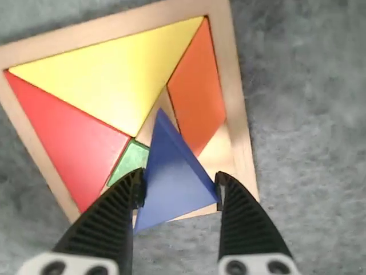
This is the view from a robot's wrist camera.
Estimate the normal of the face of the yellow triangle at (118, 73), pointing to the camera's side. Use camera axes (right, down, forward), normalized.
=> [-0.04, 0.44, -0.90]
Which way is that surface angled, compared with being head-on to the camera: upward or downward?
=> Down.
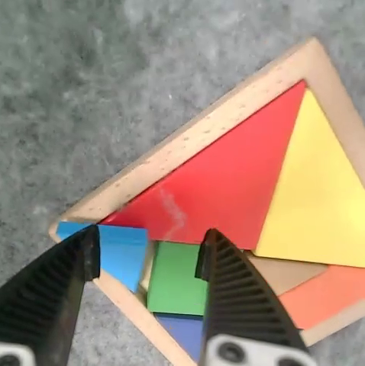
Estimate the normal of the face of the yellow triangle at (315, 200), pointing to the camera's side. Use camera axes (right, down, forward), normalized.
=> [0.18, 0.33, -0.93]
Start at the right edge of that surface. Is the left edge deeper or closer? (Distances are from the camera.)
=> Closer.
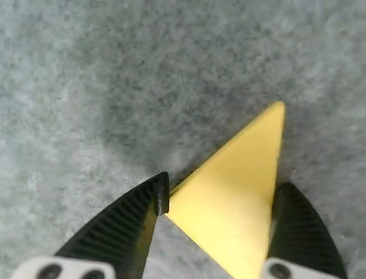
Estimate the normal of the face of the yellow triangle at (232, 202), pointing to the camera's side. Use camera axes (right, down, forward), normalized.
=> [-0.17, 0.27, -0.95]
